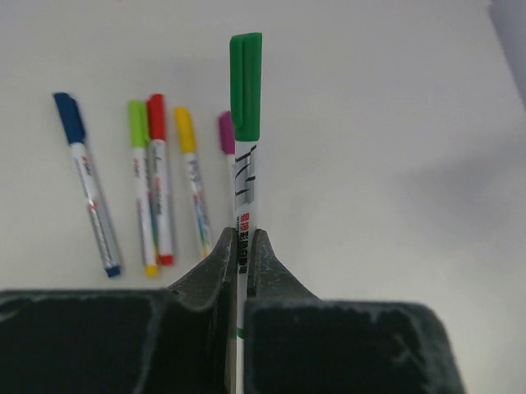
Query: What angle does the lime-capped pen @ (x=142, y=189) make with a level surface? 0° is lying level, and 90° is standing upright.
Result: 0 degrees.
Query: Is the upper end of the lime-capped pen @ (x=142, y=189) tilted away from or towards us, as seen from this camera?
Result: Away.
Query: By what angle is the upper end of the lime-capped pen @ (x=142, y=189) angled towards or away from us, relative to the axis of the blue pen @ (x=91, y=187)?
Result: 3 degrees away.
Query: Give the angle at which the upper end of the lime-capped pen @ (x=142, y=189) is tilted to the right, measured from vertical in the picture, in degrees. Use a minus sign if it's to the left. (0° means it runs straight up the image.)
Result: -4
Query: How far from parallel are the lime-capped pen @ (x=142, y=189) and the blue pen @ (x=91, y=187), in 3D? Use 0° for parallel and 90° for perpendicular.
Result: 12 degrees.
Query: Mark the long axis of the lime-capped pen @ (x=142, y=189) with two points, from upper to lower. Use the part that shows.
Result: (x=136, y=100) and (x=149, y=276)
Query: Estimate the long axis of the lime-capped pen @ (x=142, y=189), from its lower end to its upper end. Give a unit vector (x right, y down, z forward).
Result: (-0.14, -0.97, 0.20)
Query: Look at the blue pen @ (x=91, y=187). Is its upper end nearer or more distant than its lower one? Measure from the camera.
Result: More distant.
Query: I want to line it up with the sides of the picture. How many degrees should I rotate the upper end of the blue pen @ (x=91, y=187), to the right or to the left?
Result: Turn it 16 degrees right.
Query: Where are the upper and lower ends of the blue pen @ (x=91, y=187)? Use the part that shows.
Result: (x=64, y=92) and (x=116, y=276)
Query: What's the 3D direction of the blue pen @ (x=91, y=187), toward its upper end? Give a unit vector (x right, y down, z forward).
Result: (-0.32, -0.94, 0.09)
